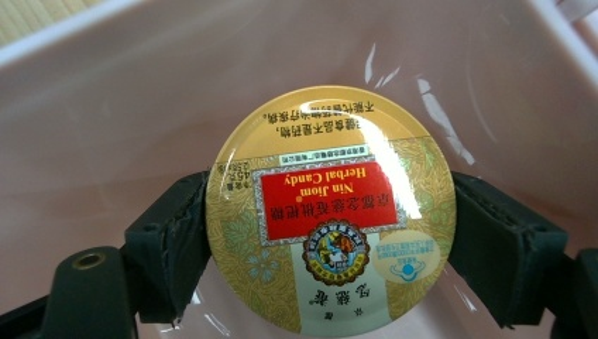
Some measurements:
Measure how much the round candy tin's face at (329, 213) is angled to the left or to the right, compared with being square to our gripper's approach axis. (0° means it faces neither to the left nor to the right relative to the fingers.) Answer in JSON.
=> {"direction": "right", "degrees": 1}
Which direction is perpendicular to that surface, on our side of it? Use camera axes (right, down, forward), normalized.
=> [0.02, -0.01, -1.00]
